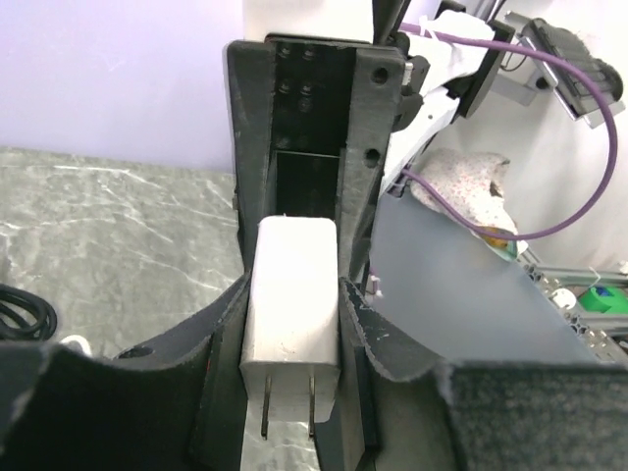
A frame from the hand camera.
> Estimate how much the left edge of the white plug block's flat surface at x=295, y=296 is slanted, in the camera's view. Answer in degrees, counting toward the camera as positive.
3
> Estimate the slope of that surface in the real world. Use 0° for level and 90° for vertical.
15 degrees.
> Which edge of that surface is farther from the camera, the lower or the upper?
The upper edge.
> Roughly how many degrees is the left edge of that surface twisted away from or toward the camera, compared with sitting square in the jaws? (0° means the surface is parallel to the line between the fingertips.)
4 degrees toward the camera.
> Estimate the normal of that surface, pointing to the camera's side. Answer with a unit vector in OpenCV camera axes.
[0.08, -0.67, -0.74]
